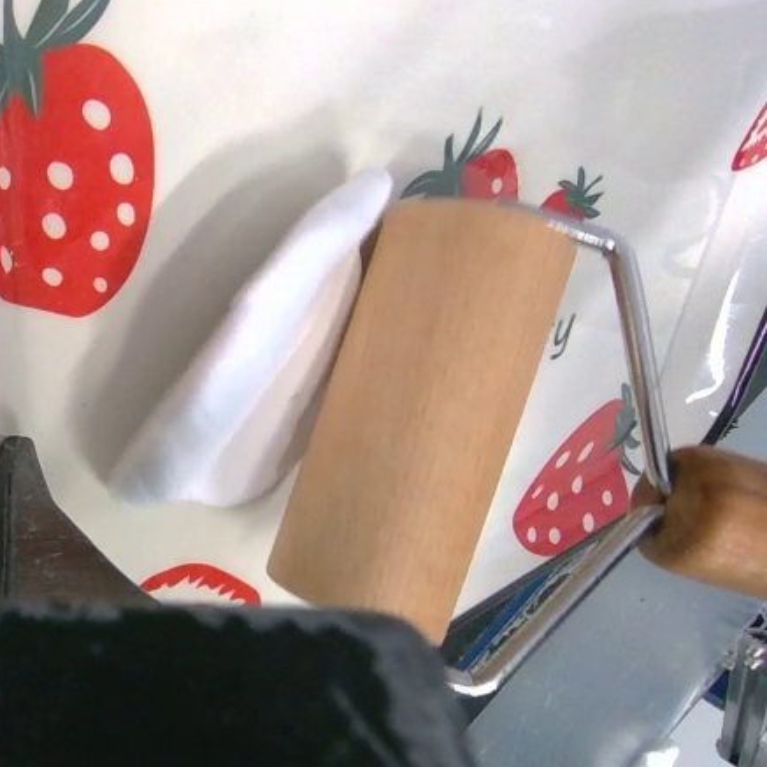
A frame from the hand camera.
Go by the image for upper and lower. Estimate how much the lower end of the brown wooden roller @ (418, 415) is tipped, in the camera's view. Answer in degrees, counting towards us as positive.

1

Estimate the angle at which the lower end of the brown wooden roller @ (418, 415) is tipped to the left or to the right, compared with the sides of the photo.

18° left

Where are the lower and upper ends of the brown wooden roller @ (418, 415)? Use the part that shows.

(351, 618) and (486, 203)

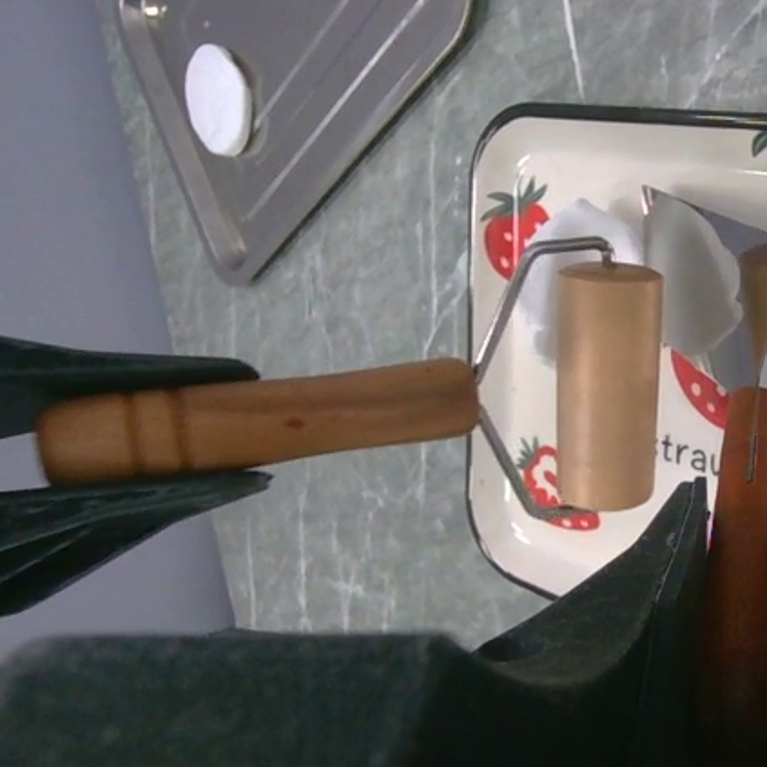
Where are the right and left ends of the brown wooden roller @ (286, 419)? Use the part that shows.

(477, 396) and (39, 448)

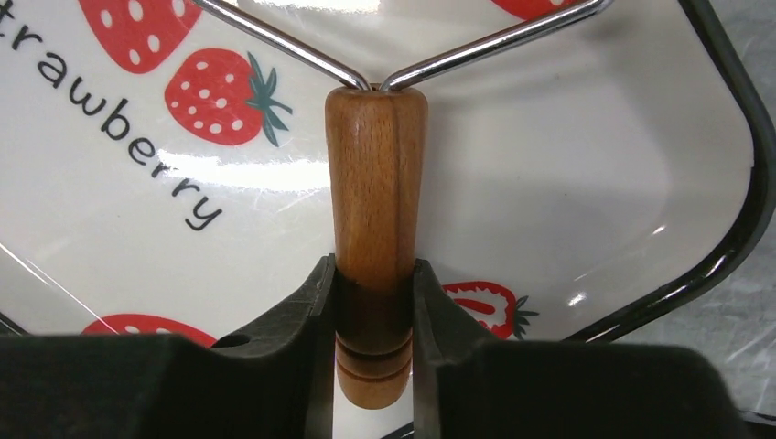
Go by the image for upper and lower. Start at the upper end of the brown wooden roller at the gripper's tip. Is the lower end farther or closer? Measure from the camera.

farther

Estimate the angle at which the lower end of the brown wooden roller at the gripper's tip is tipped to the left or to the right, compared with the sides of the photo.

0°

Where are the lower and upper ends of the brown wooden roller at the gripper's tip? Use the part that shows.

(376, 408) and (374, 87)

